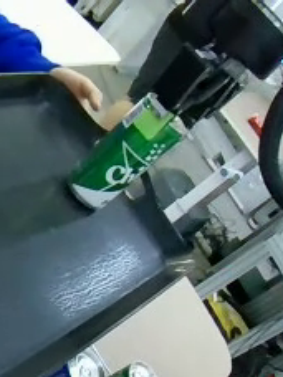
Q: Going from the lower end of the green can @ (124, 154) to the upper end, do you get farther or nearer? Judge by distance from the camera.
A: Nearer.
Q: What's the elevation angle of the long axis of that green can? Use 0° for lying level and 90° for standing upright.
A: 85 deg.
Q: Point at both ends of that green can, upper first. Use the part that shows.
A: (168, 108) and (79, 200)
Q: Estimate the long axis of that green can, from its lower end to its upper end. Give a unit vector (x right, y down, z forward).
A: [0.64, -0.59, -0.50]
